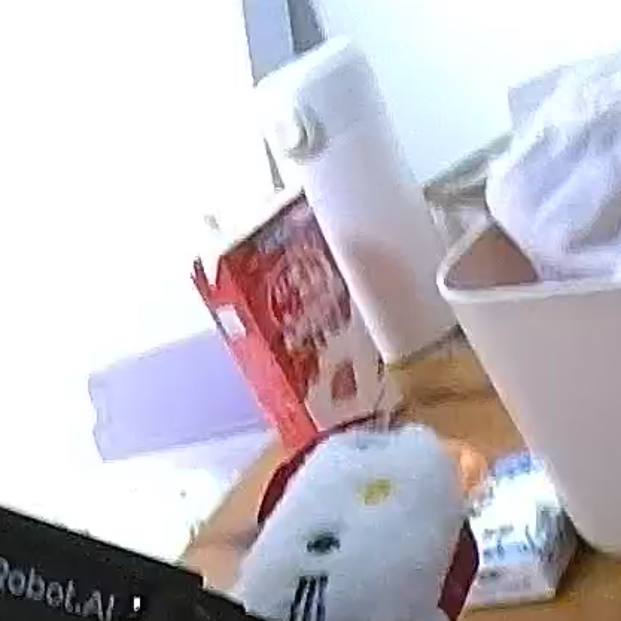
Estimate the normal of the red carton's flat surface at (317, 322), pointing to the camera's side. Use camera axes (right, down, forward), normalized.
[0.55, -0.04, -0.84]

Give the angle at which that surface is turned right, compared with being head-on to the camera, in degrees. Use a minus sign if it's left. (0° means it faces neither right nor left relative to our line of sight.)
34

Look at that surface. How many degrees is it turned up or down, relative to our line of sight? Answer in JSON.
{"direction": "up", "degrees": 2}

